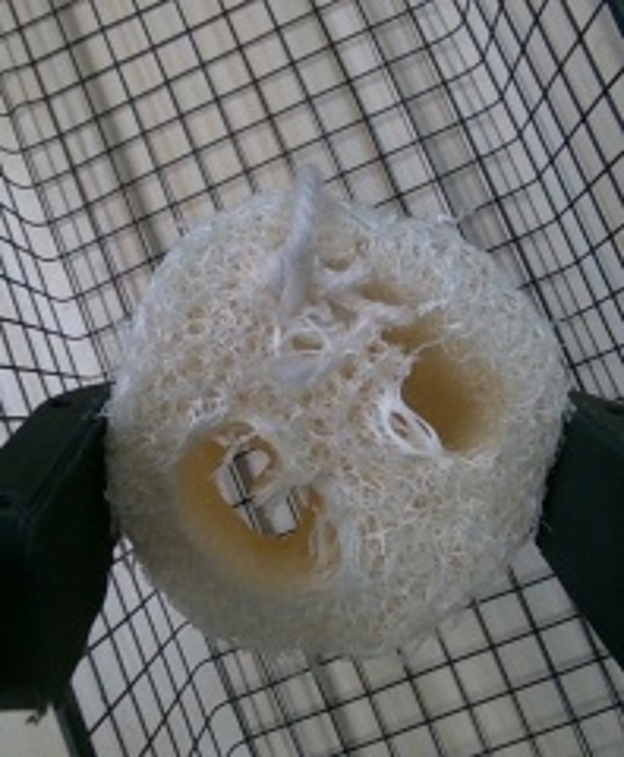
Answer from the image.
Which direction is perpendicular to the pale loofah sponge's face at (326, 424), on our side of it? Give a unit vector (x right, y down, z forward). [0.11, 0.11, -0.99]
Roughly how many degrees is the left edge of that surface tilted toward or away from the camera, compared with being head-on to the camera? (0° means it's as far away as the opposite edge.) Toward by 8 degrees.
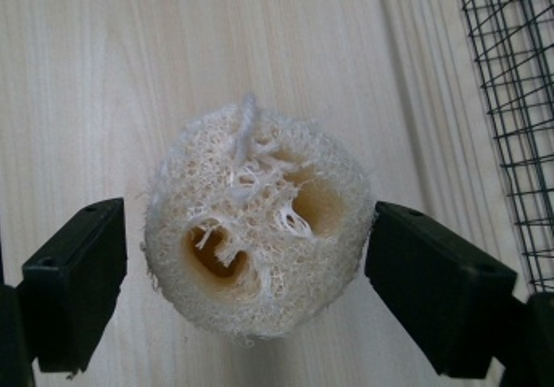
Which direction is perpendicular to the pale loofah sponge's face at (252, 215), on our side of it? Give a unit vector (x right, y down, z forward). [0.16, 0.00, -0.99]
